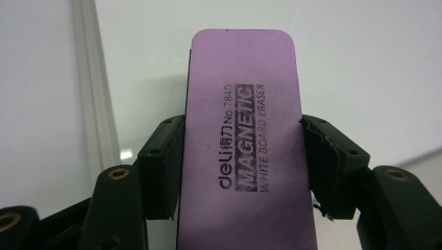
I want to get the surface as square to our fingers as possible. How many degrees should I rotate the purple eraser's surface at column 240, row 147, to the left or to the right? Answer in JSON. {"turn": "left", "degrees": 1}
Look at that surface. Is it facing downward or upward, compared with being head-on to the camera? up
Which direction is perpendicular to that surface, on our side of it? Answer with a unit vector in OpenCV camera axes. (0.02, -0.34, -0.94)
